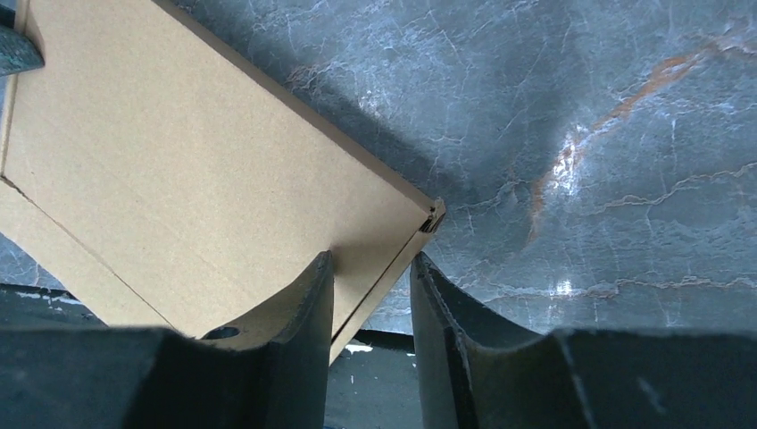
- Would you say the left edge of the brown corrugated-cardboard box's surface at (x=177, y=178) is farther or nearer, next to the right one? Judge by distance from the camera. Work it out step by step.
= Normal (right, down, forward): x=-0.30, y=0.26, z=-0.92
Result: farther
